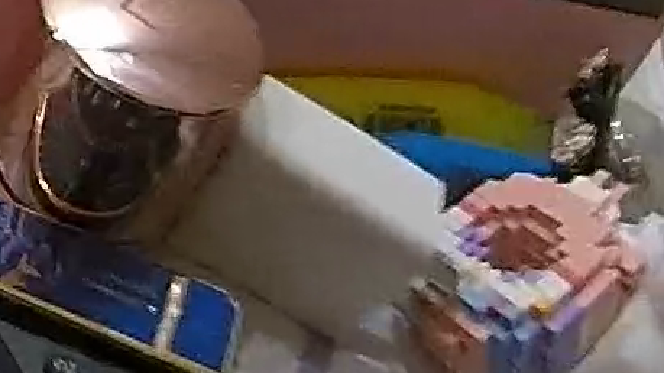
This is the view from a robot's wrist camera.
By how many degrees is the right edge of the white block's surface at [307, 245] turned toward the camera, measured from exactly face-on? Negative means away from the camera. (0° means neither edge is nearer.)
9

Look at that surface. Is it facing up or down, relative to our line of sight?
Down

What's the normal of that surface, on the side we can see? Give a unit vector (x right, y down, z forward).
[-0.10, 0.53, -0.84]

